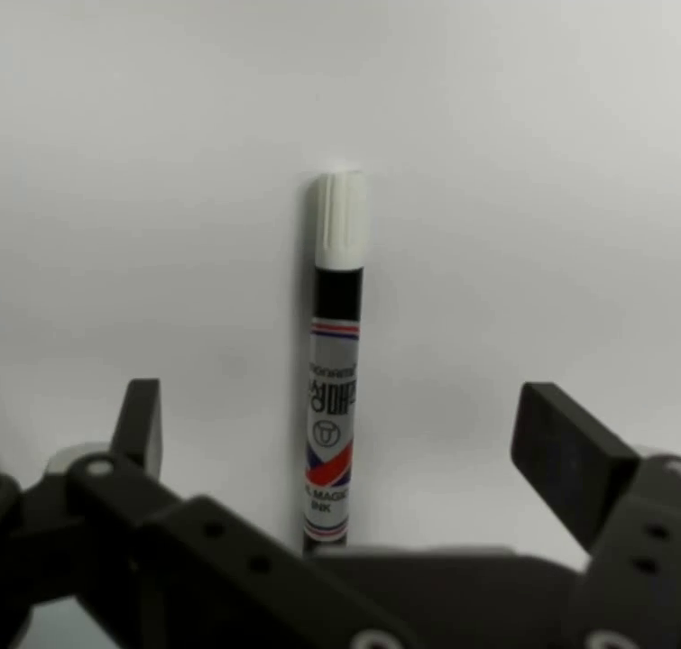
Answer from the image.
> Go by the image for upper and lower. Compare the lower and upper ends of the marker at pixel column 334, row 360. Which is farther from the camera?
lower
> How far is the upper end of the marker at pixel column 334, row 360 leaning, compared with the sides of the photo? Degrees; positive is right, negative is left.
3
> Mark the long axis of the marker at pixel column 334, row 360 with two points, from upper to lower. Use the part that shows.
column 343, row 171 and column 324, row 553
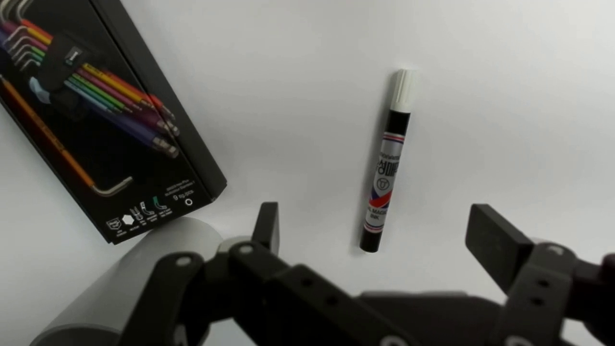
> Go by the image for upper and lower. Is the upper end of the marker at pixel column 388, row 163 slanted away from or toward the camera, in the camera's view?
toward
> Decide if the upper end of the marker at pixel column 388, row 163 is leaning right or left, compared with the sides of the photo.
right
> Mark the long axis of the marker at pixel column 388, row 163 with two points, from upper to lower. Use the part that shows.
column 409, row 70 and column 367, row 251
